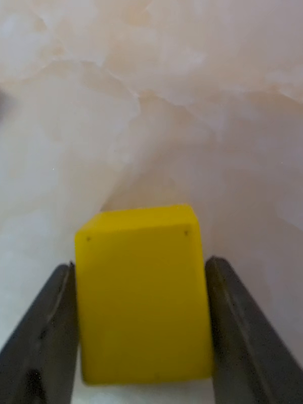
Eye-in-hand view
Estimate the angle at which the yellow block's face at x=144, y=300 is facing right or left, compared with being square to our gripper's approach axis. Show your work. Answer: Normal (right, down, forward): (0.03, 0.05, -1.00)
Fingers: (-0.02, -0.69, 0.72)
Result: 0°
